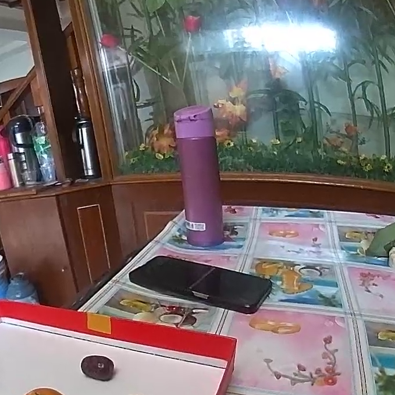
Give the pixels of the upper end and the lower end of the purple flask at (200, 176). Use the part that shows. (191, 106) and (205, 246)
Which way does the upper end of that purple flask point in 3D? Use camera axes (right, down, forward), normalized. x=-0.06, y=-0.98, z=-0.19
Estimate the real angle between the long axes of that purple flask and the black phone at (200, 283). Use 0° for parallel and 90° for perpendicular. 88 deg
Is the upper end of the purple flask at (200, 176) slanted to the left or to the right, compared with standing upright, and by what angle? 4 deg to the left
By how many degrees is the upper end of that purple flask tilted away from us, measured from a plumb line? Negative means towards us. 1
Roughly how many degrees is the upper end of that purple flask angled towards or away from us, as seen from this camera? 8 deg towards us
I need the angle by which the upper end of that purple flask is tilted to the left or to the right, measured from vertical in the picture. 6 deg to the left
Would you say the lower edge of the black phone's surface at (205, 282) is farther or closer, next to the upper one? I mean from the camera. closer
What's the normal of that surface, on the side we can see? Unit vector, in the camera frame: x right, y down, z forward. x=-0.03, y=-0.97, z=-0.24
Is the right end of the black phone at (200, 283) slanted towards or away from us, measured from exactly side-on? towards us
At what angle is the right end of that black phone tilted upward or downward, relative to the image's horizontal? 12 deg downward
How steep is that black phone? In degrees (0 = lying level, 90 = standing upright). 1 deg
